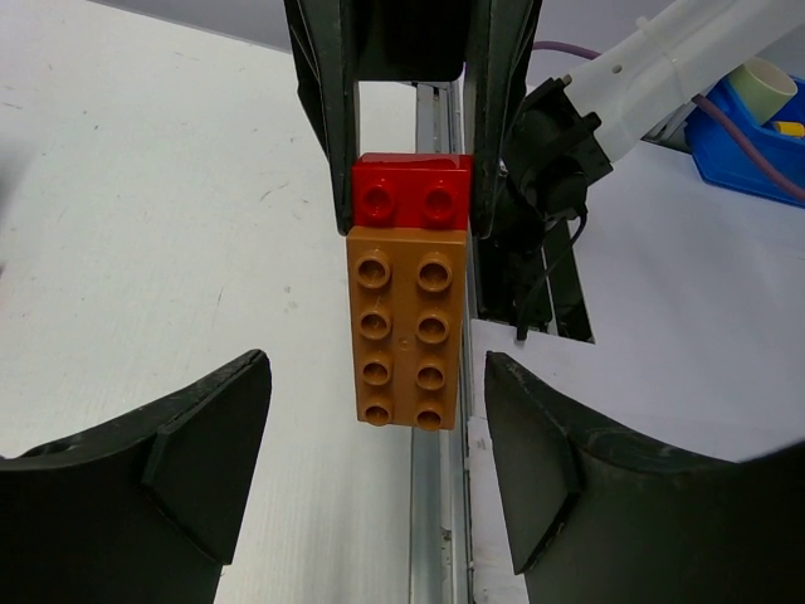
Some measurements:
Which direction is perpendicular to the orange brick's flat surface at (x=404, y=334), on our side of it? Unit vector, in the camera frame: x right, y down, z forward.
[-0.17, 0.43, -0.89]
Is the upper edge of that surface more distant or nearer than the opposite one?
nearer
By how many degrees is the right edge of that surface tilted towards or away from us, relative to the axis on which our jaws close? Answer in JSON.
{"direction": "towards", "degrees": 10}
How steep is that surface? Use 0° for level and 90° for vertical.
65 deg
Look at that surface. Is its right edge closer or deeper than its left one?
closer
